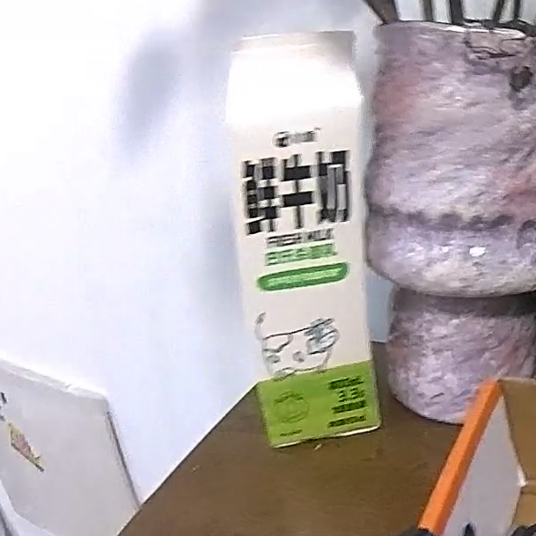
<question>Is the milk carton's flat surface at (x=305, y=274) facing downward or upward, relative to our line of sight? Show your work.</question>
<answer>Normal (right, down, forward): (0.02, 0.33, -0.94)
Result: down</answer>
